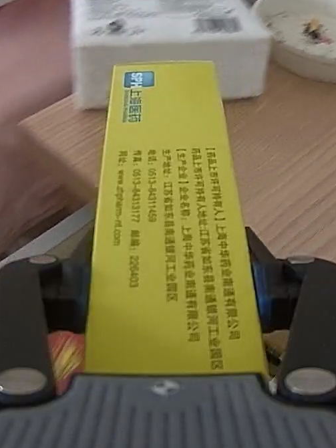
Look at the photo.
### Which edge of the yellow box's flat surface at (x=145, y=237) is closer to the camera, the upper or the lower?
the lower edge

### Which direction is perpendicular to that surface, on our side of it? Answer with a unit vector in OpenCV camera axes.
(-0.04, -0.62, -0.78)

